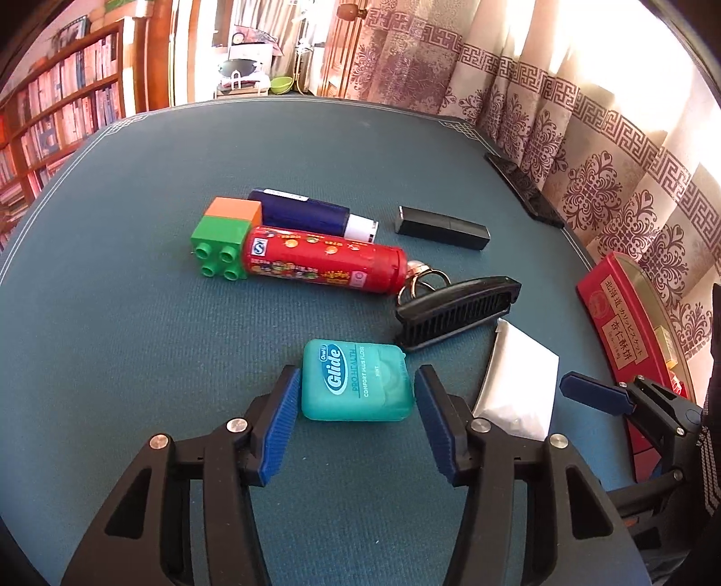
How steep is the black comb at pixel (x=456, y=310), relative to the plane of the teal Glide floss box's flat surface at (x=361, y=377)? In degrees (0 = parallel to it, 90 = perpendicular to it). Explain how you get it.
Ends: right (x=521, y=284); left (x=390, y=333)
Axis, left to right (right, down, forward): x=0.91, y=-0.25, z=0.33
Other normal: x=0.22, y=-0.58, z=-0.78
Result: 5°
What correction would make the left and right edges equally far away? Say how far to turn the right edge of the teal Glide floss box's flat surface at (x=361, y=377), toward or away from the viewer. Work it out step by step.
Normal (right, down, forward): x=0.22, y=-0.58, z=-0.78
Result: turn it 14° toward the viewer
